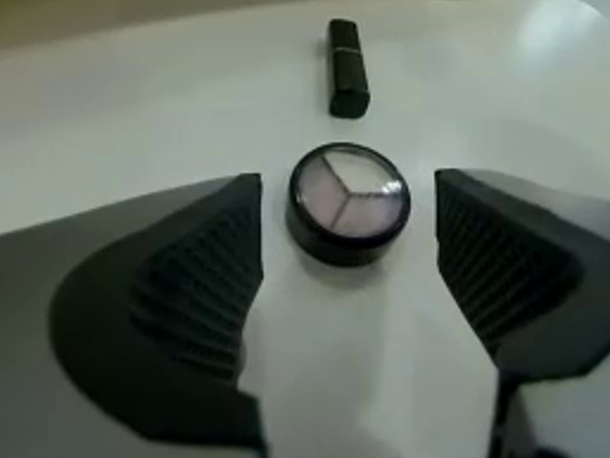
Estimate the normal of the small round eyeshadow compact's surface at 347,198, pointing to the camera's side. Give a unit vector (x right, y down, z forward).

(0.11, -0.43, -0.90)

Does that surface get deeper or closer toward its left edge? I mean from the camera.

Closer

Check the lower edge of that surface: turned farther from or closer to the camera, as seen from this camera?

Closer

